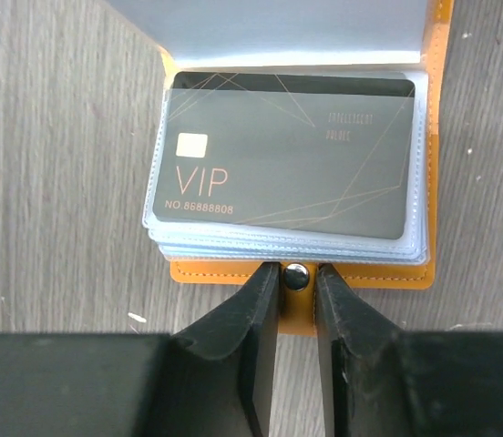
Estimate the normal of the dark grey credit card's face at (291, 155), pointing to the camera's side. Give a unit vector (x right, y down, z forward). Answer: [-0.25, -0.12, -0.96]
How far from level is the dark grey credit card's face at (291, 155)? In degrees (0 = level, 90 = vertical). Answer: 17°
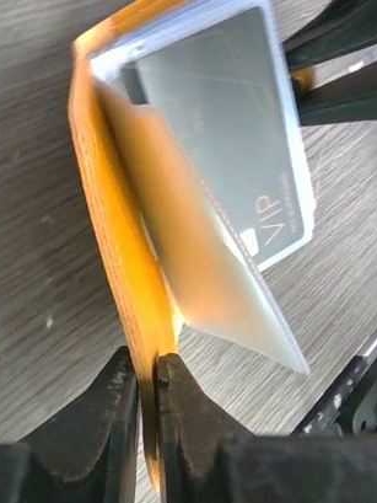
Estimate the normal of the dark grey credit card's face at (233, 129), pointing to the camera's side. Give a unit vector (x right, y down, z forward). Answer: [0.44, 0.30, -0.85]
